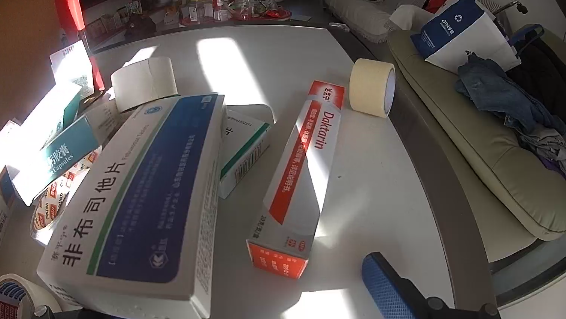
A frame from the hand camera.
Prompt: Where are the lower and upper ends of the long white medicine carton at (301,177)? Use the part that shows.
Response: (269,271) and (329,82)

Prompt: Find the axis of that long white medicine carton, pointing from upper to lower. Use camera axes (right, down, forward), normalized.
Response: [-0.28, 0.70, -0.66]

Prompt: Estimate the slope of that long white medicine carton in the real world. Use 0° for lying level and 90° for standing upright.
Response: 1 degree

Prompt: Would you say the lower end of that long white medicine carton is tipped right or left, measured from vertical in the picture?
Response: Left

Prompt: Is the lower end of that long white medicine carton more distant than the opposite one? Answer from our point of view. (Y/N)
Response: N

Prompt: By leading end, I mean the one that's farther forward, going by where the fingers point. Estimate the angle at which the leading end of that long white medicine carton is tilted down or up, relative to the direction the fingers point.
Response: 40 degrees up

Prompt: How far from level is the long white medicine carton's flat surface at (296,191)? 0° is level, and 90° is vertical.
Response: 1 degree

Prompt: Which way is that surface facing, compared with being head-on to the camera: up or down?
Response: Up

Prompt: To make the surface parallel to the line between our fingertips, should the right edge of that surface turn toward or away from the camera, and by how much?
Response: Turn it 1 degree away from the camera

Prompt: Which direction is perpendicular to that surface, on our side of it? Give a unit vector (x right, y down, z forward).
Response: [0.05, -0.67, -0.74]

